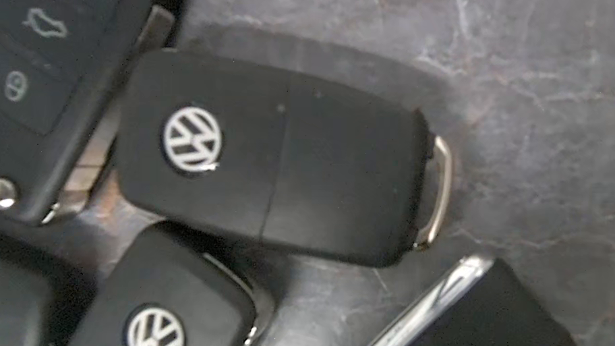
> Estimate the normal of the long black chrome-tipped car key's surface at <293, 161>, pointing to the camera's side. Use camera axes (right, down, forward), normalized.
x=-0.26, y=0.00, z=-0.97
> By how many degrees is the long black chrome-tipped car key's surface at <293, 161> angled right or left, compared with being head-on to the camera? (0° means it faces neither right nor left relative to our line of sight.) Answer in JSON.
{"direction": "left", "degrees": 17}
